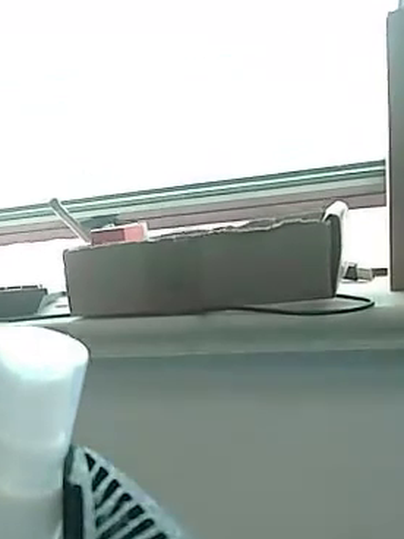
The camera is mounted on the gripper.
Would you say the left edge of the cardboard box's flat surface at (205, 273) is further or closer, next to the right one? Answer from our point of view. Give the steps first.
Normal (right, down, forward): x=-0.18, y=0.23, z=-0.96
Result: Further.

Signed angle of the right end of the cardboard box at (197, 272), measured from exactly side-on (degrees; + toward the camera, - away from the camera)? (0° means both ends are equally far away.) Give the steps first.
Ends: right (341, 256); left (66, 286)
Axis, left to right (right, down, forward): x=0.97, y=-0.10, z=-0.20
Result: 12

